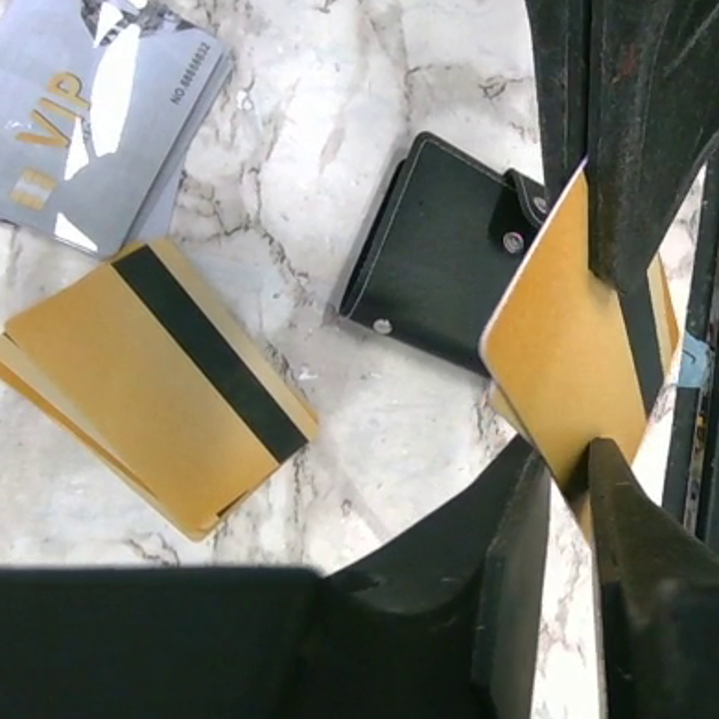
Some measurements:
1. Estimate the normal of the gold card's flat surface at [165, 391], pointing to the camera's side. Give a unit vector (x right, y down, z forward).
[0.25, -0.06, -0.97]
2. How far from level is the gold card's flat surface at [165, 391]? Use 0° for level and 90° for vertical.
0°
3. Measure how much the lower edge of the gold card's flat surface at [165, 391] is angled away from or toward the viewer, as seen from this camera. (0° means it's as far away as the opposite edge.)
toward by 1°
